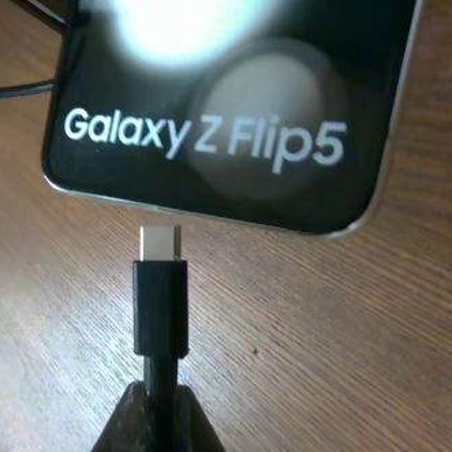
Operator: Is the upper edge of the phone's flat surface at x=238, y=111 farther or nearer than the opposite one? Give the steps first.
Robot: Normal (right, down, forward): x=-0.38, y=-0.11, z=-0.92
Result: farther
